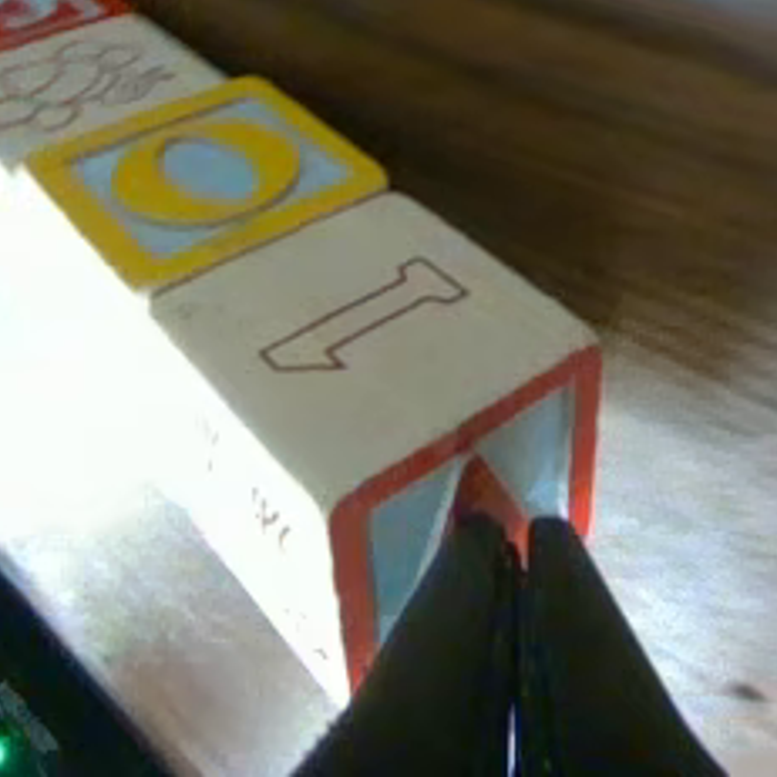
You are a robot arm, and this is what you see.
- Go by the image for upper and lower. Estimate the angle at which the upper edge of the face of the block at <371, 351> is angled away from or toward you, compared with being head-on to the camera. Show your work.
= Normal (right, down, forward): [-0.05, -0.69, -0.72]
Result: Away by 46°.
